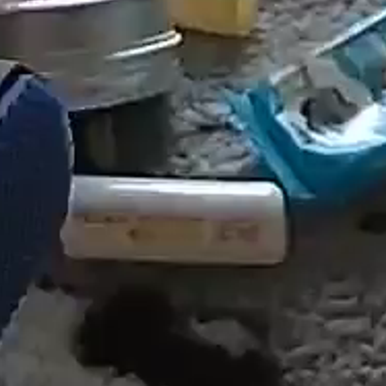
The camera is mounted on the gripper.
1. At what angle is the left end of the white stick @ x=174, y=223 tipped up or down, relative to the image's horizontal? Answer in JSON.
{"direction": "up", "degrees": 2}
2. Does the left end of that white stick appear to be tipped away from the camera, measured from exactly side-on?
Yes
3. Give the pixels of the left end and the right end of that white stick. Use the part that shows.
x=60, y=218 and x=288, y=226
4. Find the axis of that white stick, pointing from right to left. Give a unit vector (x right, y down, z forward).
[-0.99, -0.01, 0.15]
